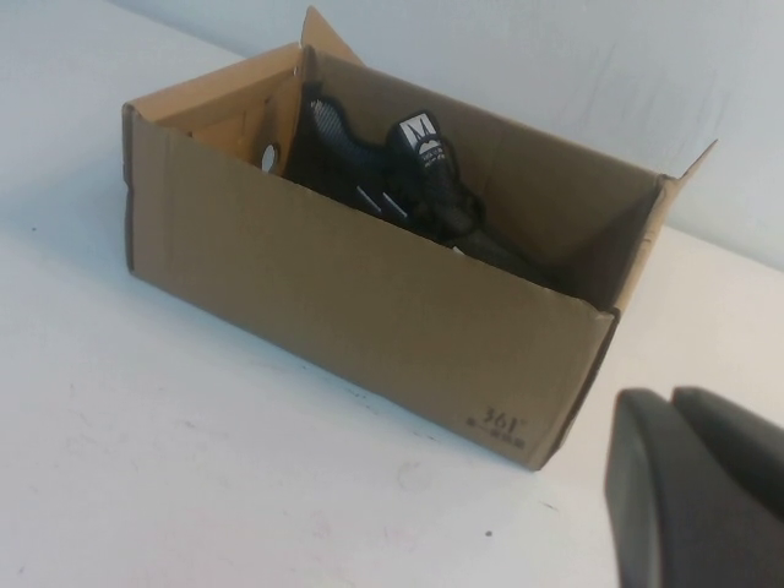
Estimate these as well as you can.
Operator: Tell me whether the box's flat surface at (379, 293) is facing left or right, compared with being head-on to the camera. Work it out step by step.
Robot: Normal (right, down, forward): x=-0.45, y=0.48, z=-0.75
Result: left
